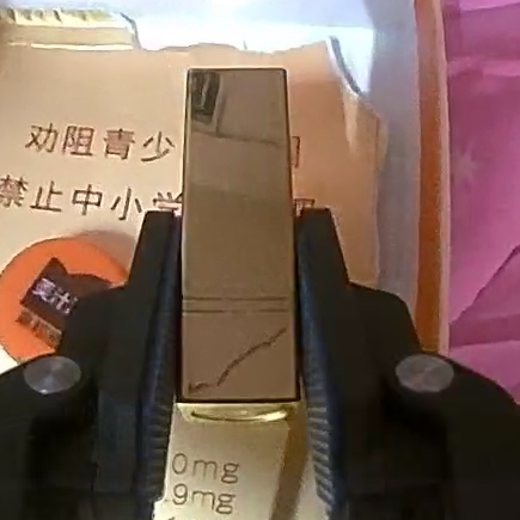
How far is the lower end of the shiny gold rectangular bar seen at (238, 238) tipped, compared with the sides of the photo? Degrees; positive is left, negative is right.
-2

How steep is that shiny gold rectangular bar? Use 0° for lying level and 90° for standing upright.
3°

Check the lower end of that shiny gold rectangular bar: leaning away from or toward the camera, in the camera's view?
toward the camera

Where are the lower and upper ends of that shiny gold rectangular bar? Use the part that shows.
(243, 406) and (233, 68)

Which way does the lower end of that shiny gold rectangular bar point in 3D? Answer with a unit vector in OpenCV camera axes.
x=0.04, y=0.94, z=-0.34

